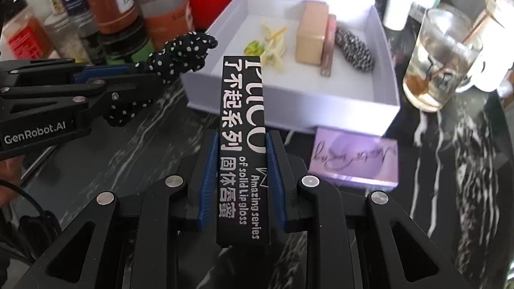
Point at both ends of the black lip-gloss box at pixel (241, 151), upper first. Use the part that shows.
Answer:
(240, 55) and (242, 246)
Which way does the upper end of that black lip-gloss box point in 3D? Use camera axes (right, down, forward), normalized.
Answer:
(-0.04, -0.92, 0.40)
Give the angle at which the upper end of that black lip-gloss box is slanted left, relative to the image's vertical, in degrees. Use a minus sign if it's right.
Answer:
1
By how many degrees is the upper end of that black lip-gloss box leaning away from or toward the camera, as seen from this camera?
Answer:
Away from the camera by 26 deg.
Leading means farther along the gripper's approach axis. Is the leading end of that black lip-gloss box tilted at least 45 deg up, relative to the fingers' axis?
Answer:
No.
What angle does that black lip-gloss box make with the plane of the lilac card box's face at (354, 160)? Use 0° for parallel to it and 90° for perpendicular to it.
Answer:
6 deg.
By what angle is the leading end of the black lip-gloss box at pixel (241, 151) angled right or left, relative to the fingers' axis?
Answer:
Left by 1 deg.
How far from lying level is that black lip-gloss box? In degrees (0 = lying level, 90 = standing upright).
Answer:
6 deg.
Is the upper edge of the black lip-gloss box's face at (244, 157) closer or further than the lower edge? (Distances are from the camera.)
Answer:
Further.
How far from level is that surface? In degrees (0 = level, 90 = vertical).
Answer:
7 deg.
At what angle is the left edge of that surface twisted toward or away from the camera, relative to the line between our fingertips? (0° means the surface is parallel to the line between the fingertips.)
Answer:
Away from the camera by 1 deg.
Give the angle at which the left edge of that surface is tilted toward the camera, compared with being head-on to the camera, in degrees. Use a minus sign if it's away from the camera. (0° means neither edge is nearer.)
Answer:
0
